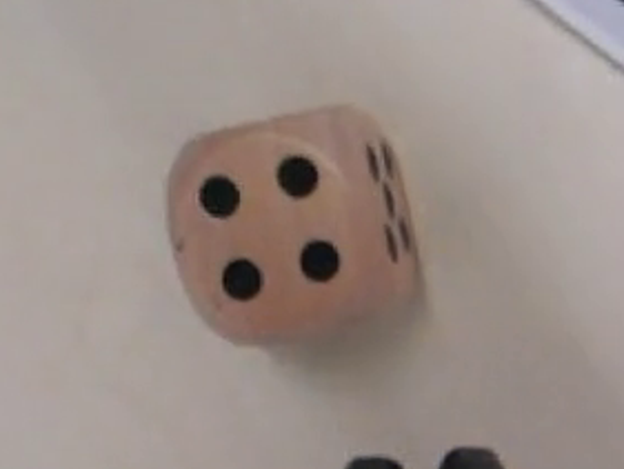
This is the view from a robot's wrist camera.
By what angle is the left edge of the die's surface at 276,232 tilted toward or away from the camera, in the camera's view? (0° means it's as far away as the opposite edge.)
Away by 16°
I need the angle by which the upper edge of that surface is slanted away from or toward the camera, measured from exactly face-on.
Toward by 6°
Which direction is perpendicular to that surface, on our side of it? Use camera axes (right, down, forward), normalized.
[-0.25, 0.09, -0.96]
